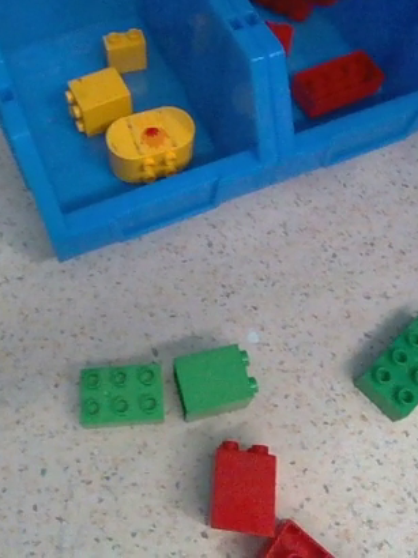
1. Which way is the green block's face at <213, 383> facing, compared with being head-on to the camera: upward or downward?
Up
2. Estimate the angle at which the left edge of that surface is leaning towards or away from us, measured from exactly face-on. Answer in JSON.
{"direction": "towards", "degrees": 5}
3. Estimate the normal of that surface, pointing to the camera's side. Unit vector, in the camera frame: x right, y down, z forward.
(0.07, -0.38, -0.92)
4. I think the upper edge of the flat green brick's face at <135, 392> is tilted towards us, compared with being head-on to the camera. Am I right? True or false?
False
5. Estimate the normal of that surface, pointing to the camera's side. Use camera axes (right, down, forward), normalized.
(0.06, -0.37, -0.93)
